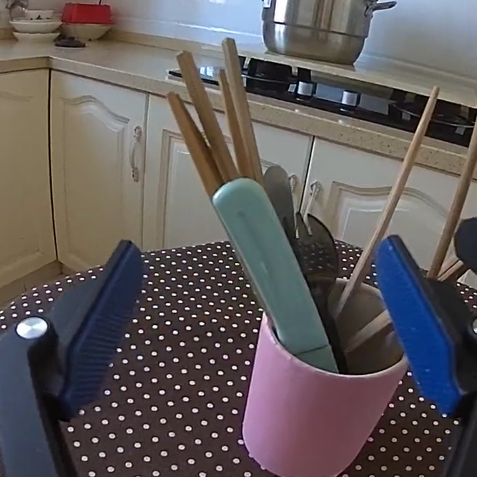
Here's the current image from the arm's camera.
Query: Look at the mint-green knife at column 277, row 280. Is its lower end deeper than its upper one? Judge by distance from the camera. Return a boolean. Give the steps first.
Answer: Ends: lower column 325, row 377; upper column 230, row 182
Axis, upper to lower (right, down, forward): (0.41, 0.85, 0.32)
Result: True
